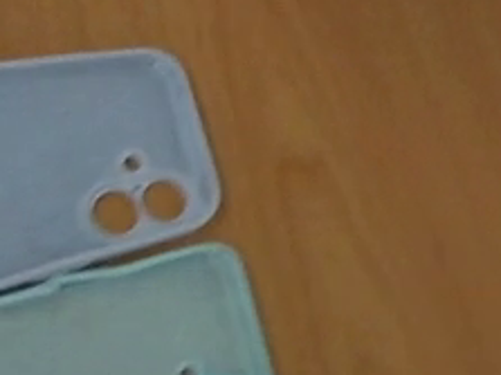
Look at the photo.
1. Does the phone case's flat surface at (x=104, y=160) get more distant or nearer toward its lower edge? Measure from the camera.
Nearer
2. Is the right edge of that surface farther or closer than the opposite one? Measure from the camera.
Farther
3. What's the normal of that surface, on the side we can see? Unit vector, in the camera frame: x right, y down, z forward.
x=0.49, y=-0.28, z=-0.82
